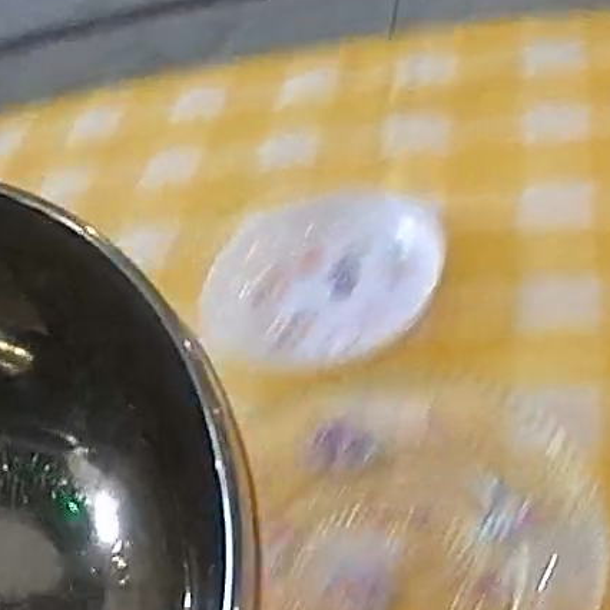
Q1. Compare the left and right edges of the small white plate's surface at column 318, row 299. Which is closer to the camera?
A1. the right edge

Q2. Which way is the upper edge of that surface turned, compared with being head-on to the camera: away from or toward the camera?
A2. away from the camera

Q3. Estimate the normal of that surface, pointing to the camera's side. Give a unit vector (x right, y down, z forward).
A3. x=-0.30, y=-0.69, z=-0.66

